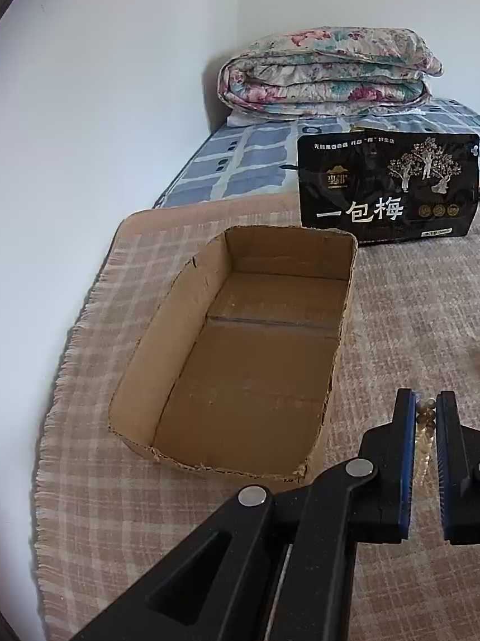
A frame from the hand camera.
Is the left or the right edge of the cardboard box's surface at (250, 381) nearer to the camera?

Right.

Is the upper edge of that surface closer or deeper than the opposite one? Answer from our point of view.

Deeper.

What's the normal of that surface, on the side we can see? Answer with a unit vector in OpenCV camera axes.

x=-0.25, y=-0.69, z=-0.68

